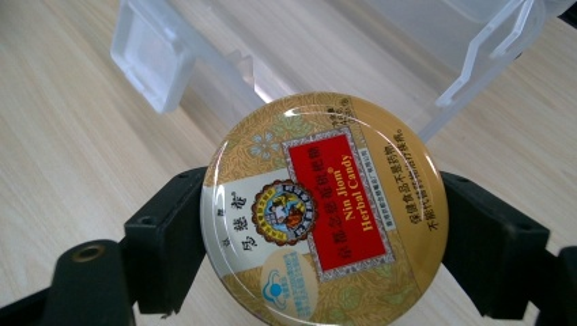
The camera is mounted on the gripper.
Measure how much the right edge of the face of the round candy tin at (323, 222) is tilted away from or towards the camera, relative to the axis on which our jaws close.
0 deg
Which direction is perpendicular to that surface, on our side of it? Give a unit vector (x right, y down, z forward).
x=0.01, y=-0.28, z=-0.96
